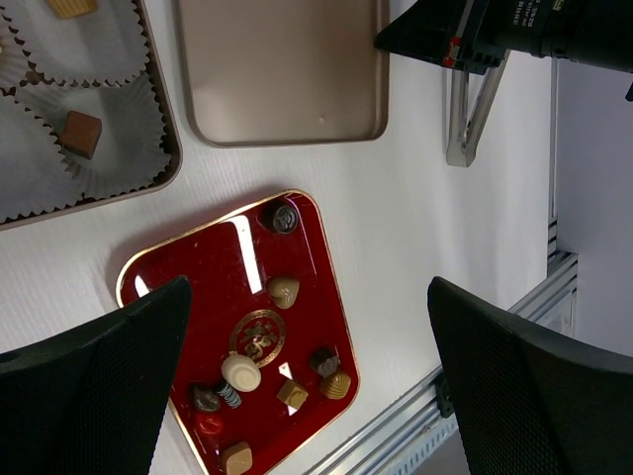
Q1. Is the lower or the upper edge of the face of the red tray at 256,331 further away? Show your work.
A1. Normal (right, down, forward): [0.57, 0.18, -0.80]
Result: the lower edge

